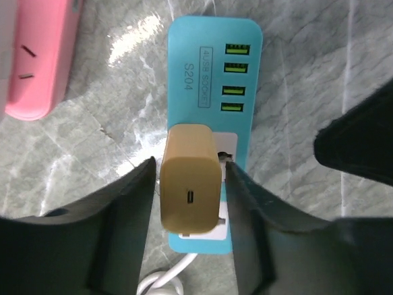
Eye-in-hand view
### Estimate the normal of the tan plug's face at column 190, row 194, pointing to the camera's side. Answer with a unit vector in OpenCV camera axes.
(0.04, 0.42, -0.91)

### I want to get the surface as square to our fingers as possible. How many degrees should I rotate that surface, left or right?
turn it left by 4 degrees

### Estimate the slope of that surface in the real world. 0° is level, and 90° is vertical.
4 degrees

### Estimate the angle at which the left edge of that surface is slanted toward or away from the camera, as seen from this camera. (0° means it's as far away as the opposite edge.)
toward by 1 degree

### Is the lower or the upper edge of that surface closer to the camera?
upper

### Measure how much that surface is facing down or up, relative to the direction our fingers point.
up by 28 degrees

